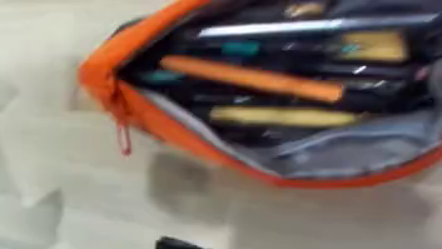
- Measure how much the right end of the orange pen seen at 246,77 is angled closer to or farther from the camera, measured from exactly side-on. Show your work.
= Ends: right 342,97; left 161,59
Axis, left to right (right, down, forward): (0.93, 0.29, -0.24)
Result: closer to the camera by 13°
